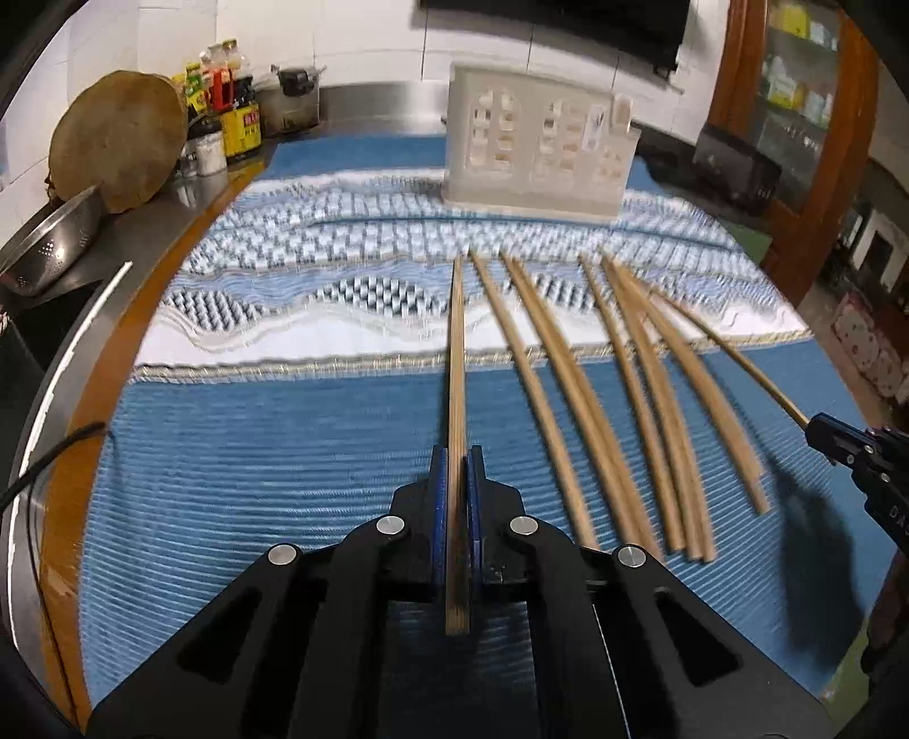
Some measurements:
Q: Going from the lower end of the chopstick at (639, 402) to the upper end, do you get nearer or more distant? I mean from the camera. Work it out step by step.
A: Ends: upper (580, 259); lower (677, 550)
Axis, lower to upper (right, down, forward): [0.03, -0.75, 0.66]
Result: More distant
